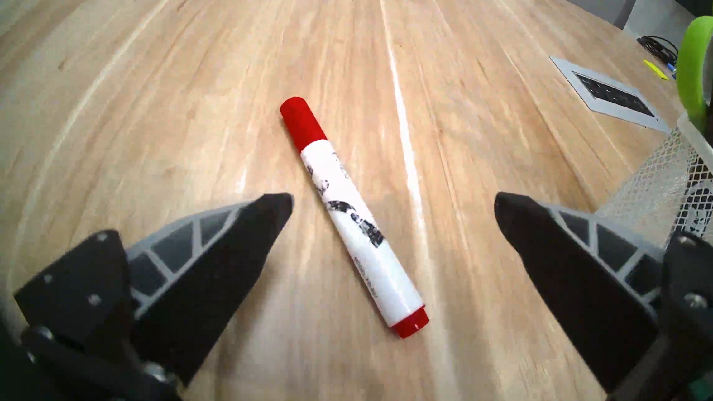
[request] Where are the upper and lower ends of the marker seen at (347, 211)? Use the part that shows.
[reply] (289, 98) and (416, 331)
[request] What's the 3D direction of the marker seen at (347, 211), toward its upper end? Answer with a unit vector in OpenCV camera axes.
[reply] x=-0.47, y=-0.82, z=0.33
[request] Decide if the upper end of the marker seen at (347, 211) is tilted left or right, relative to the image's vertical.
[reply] Left.
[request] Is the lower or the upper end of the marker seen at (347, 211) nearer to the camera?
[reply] Lower.
